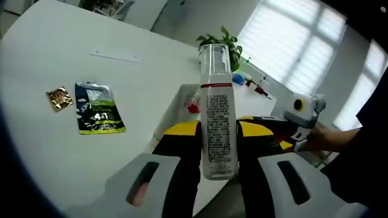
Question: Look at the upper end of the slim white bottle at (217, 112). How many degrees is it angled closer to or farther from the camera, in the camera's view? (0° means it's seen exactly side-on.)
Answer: farther from the camera by 4 deg

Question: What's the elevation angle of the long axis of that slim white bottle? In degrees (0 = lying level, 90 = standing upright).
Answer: 42 deg

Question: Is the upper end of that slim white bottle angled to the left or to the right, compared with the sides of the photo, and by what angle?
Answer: to the left by 3 deg

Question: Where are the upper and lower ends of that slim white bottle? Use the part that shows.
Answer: (214, 44) and (220, 179)

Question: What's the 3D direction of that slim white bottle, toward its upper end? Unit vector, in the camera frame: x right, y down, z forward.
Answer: x=0.00, y=-1.00, z=0.09

